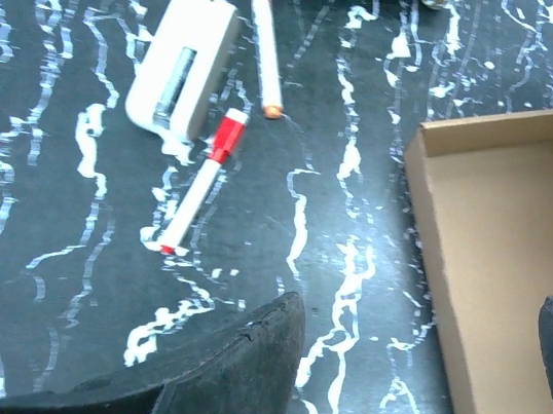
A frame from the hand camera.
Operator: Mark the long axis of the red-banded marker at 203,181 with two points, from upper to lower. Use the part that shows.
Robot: 243,112 and 163,252
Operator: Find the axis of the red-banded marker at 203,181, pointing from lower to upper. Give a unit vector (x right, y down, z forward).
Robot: x=0.46, y=-0.88, z=0.10
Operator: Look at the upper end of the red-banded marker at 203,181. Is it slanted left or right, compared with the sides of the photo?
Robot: right
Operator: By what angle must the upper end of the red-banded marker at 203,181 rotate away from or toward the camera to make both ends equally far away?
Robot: turn it 5 deg toward the camera
